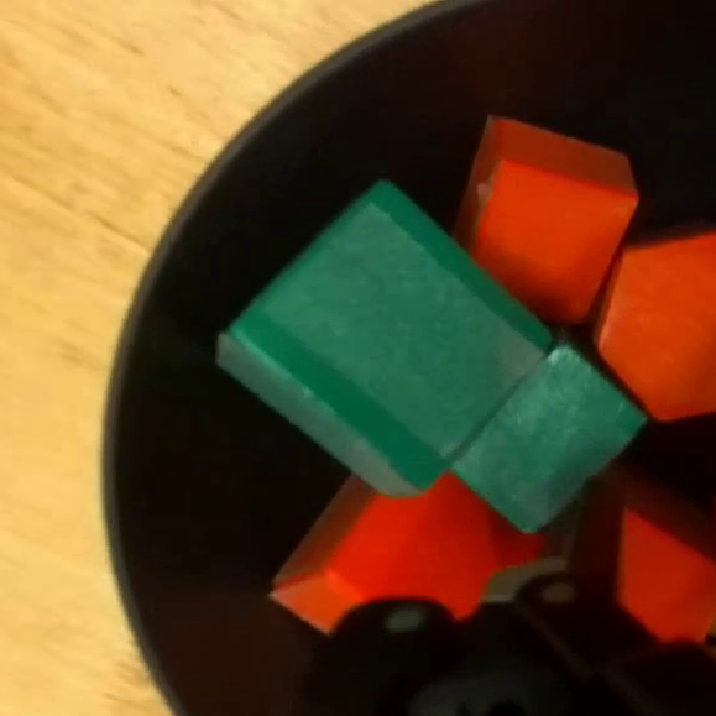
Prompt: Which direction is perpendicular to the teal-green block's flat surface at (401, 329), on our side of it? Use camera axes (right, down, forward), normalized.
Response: [0.05, 0.29, -0.96]

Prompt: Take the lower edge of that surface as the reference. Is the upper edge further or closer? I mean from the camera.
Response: Closer.

